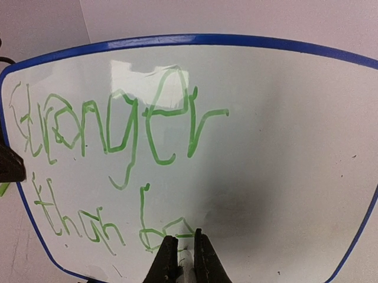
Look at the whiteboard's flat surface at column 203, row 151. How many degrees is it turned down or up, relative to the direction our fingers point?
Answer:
up by 9 degrees
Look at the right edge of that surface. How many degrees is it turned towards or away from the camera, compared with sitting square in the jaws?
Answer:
towards the camera by 6 degrees
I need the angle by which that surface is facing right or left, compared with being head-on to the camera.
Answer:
left by 1 degree
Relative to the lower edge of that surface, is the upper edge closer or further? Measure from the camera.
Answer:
closer
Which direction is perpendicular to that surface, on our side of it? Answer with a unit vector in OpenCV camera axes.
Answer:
(-0.08, 0.30, -0.95)
